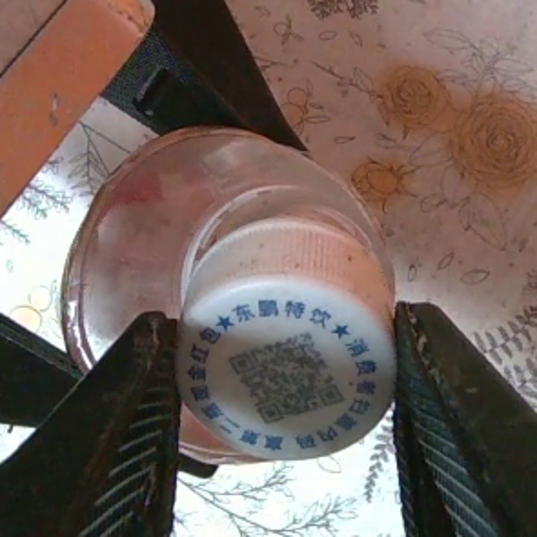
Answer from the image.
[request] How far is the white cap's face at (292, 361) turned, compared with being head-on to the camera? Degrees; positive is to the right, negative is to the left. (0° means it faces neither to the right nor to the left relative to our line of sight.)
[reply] -1
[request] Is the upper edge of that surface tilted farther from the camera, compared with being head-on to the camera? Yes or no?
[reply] No
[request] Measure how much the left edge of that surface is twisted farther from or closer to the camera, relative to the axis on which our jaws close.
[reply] Farther by 2 degrees
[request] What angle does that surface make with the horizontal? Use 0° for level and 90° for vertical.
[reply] 31 degrees
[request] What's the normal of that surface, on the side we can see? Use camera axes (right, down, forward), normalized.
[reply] [-0.04, 0.52, -0.85]
